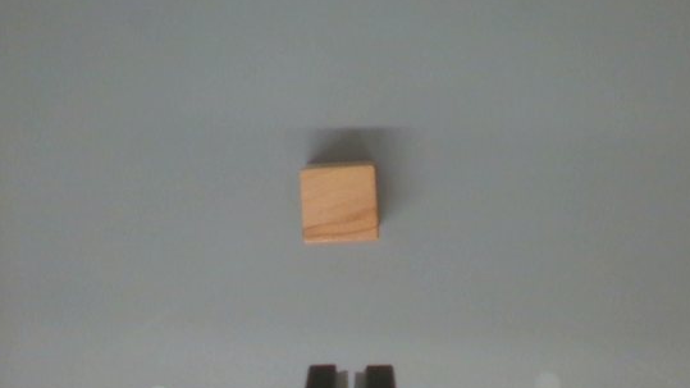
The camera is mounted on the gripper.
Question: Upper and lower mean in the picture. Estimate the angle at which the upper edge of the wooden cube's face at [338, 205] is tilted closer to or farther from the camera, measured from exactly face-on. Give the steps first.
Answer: Normal (right, down, forward): [-0.05, 0.12, -0.99]
Result: 8° closer to the camera

